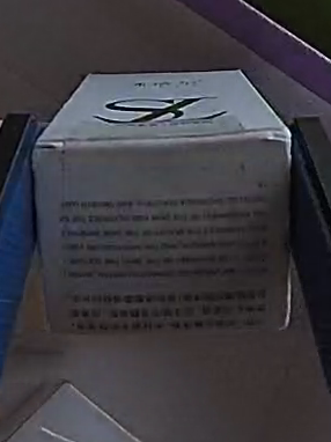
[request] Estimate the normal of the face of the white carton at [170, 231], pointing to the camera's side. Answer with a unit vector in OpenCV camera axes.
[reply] (-0.01, 0.40, -0.92)
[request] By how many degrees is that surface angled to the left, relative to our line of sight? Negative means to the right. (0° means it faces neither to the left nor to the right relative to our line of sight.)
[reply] 0
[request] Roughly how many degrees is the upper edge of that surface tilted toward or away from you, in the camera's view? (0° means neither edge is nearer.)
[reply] 24 deg toward me.
